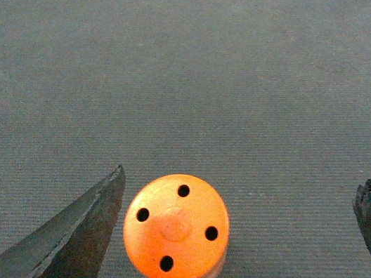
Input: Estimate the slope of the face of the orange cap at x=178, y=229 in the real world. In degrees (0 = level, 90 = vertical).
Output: 4 degrees
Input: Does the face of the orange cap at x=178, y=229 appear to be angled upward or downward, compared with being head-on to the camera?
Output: up
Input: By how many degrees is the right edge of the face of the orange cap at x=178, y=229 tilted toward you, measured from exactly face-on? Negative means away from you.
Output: 3
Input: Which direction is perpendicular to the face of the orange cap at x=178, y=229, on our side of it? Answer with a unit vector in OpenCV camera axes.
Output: x=-0.03, y=-0.56, z=-0.83
